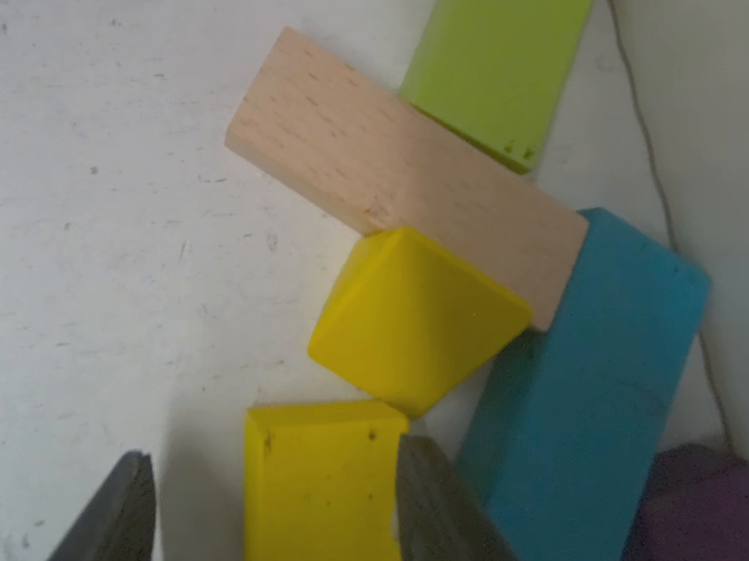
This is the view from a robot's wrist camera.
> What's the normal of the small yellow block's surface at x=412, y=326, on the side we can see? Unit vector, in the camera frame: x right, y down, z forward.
(0.06, 0.47, -0.88)
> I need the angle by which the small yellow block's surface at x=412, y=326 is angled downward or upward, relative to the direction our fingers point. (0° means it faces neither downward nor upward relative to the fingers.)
up by 9 deg
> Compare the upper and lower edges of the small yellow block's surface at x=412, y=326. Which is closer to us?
upper
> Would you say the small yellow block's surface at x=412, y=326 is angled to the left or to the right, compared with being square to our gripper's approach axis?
left
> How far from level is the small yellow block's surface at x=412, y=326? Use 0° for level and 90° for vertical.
33 deg
